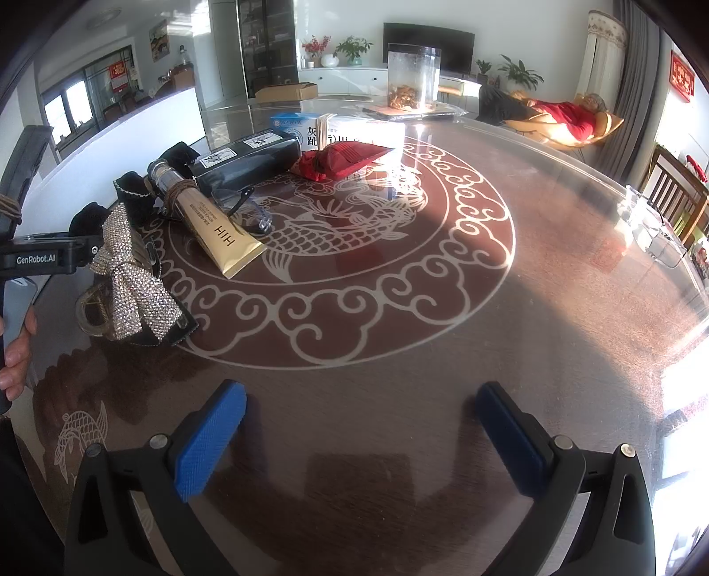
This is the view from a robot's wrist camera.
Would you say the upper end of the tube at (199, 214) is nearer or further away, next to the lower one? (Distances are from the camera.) Further away
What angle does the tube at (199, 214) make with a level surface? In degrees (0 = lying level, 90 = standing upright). 22 degrees
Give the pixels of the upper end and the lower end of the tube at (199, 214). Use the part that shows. (152, 161) and (249, 266)
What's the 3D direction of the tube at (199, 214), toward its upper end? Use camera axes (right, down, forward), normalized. x=-0.74, y=-0.67, z=0.09
